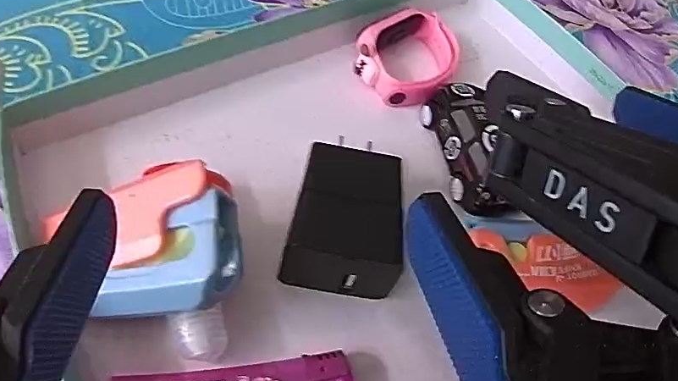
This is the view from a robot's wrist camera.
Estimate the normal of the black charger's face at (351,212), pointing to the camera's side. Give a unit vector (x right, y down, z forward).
x=0.18, y=-0.58, z=-0.79

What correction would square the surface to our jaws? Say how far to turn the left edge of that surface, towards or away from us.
turn it 3 degrees away from us

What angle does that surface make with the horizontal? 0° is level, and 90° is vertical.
5 degrees

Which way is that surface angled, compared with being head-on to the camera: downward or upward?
upward

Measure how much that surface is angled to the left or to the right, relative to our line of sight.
14 degrees to the right

